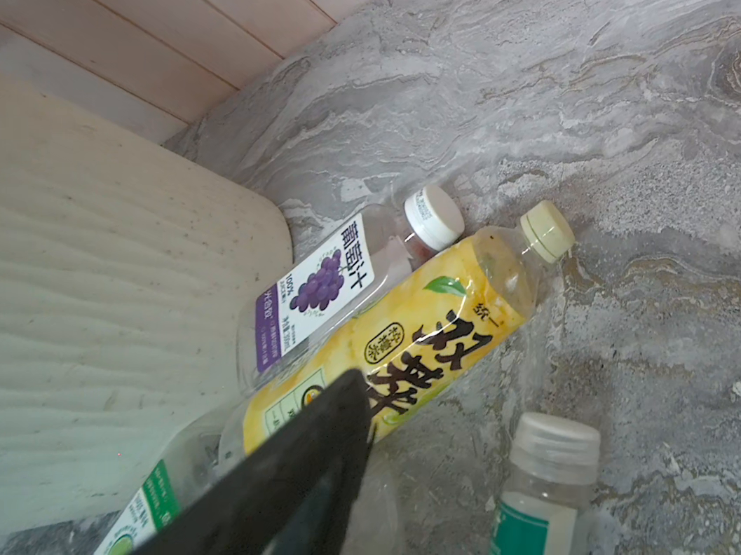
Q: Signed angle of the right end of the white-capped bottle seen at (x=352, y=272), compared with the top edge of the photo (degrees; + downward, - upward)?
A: -37
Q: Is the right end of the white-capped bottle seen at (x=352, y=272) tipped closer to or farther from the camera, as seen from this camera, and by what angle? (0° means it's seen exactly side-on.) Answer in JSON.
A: {"direction": "closer", "degrees": 33}
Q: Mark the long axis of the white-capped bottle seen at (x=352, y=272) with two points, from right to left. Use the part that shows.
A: (x=451, y=198) and (x=225, y=367)
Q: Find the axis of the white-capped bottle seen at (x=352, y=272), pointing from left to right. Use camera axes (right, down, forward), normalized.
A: x=0.70, y=-0.51, z=-0.50
